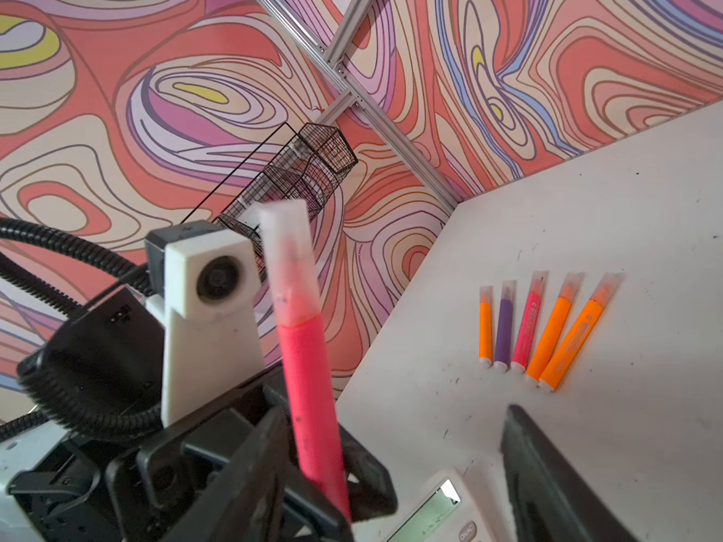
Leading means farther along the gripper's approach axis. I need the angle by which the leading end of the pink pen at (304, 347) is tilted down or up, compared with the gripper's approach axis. 73 degrees up
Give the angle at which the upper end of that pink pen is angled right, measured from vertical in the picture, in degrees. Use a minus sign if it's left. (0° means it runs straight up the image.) -9
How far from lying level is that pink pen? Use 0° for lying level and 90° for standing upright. 51 degrees
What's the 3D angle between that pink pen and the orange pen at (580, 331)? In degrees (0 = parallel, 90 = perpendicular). 53 degrees
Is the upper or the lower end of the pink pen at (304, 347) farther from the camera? lower
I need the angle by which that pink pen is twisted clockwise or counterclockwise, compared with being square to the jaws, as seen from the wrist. 7 degrees counterclockwise
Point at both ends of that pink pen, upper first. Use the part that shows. (281, 201) and (332, 528)
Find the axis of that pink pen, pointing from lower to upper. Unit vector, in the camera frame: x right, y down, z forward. (-0.13, -0.95, -0.28)
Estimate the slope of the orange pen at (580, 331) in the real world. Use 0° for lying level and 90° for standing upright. 1 degree
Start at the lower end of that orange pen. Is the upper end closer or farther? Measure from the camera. farther
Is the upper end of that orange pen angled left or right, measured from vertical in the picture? right
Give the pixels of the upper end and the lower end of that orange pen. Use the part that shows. (617, 271) and (543, 390)
